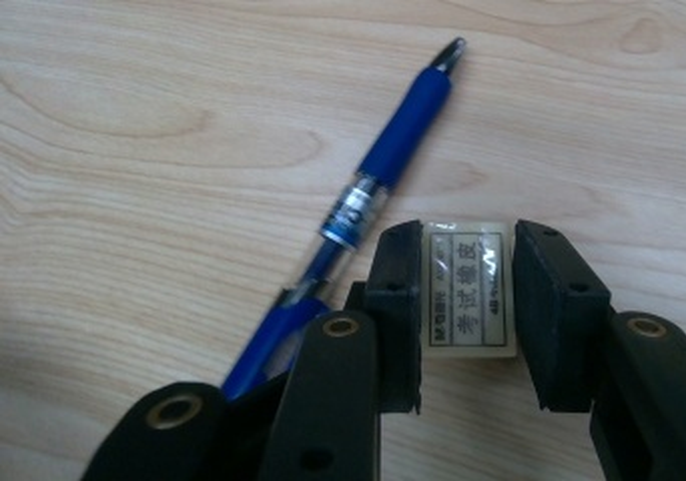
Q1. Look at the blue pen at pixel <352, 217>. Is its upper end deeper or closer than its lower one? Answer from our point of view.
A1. Deeper

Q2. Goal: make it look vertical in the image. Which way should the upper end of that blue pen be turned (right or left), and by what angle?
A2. Turn it left by 32 degrees

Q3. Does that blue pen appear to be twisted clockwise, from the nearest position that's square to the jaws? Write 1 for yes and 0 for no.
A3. 1

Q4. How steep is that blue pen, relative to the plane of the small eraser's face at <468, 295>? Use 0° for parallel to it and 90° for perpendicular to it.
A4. 2 degrees

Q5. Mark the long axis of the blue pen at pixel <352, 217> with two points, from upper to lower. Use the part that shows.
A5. <462, 38> and <238, 403>

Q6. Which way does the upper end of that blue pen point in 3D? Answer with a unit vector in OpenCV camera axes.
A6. x=0.51, y=-0.85, z=0.14

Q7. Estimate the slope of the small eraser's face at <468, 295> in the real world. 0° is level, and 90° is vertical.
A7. 8 degrees

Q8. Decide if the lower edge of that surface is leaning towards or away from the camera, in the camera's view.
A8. Towards

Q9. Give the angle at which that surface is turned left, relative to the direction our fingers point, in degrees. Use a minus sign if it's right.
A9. -1

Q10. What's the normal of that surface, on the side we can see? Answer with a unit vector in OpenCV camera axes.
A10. x=-0.15, y=-0.28, z=-0.95

